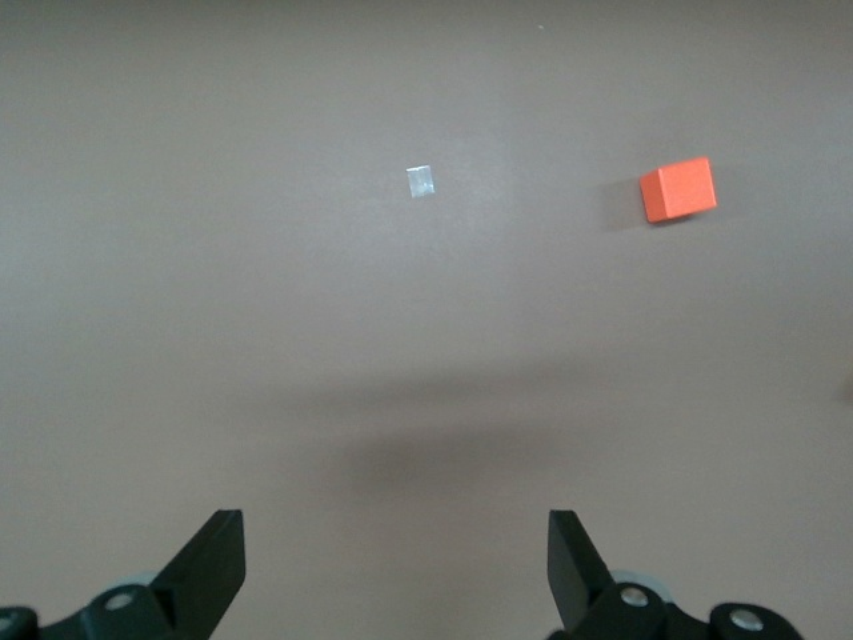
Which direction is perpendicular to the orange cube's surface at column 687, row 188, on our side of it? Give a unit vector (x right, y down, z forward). (-0.04, 0.12, -0.99)
